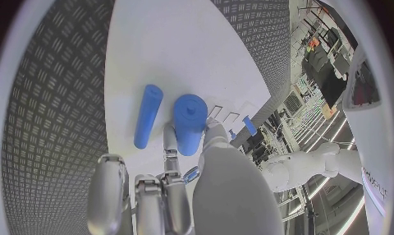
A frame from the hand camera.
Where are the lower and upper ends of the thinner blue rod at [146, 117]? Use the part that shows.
[139, 148] and [155, 85]
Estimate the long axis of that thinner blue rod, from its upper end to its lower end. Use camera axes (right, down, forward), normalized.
[-0.53, 0.73, 0.43]
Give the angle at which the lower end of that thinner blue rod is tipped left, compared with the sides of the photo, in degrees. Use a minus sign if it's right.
15
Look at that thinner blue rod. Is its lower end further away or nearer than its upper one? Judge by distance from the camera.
Further away
